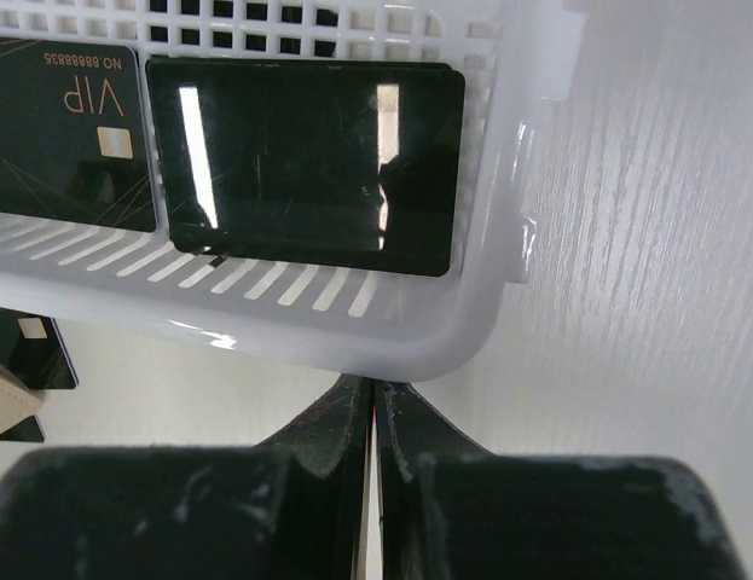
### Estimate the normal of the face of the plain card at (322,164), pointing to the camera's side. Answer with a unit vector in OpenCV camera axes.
x=-0.21, y=0.36, z=-0.91

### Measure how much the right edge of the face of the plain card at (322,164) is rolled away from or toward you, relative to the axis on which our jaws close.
toward me by 11°

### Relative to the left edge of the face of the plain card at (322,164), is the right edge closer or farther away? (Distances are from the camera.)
closer

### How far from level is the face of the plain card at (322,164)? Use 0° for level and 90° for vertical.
1°

